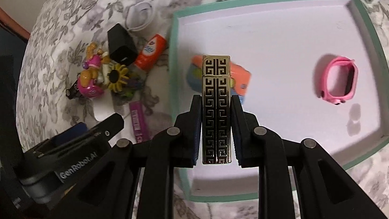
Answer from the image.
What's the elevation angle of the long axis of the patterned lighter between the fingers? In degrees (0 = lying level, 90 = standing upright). 6°
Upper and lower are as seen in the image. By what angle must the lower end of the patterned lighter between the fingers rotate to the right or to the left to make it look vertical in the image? turn it 2° left
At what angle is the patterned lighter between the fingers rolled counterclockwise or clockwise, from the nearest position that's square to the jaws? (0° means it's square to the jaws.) 2° CCW
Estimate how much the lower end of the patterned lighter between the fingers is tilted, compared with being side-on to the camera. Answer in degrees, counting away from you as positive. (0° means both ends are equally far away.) 4
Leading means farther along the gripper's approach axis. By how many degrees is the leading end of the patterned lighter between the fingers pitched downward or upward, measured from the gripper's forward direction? 60° up
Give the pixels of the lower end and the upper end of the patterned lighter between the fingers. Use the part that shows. (219, 164) and (215, 55)
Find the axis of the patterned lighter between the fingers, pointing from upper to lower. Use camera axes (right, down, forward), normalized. [0.02, 1.00, 0.05]
